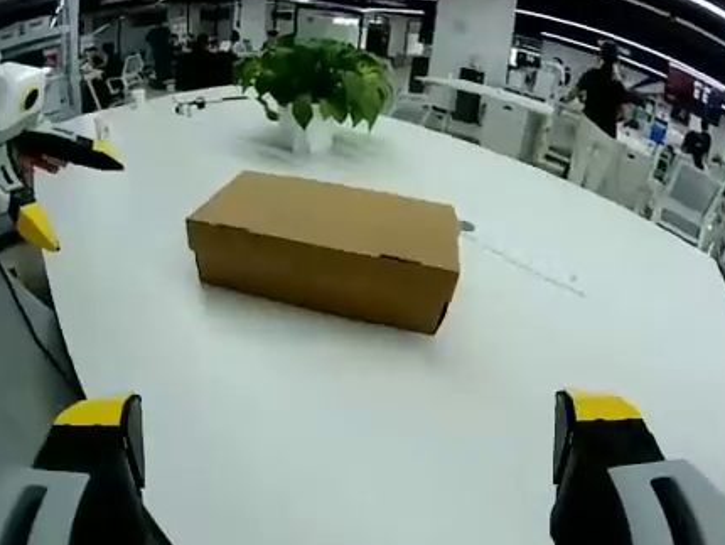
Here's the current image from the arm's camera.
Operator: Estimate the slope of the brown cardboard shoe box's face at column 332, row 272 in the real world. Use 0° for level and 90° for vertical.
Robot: 88 deg.
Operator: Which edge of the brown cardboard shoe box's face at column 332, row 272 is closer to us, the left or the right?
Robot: The right edge.
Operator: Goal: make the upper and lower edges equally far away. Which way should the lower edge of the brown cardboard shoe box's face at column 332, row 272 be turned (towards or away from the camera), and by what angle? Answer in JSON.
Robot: {"turn": "towards", "degrees": 38}
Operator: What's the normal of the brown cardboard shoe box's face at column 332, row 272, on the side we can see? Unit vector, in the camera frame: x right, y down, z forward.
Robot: (-0.18, 0.60, -0.78)
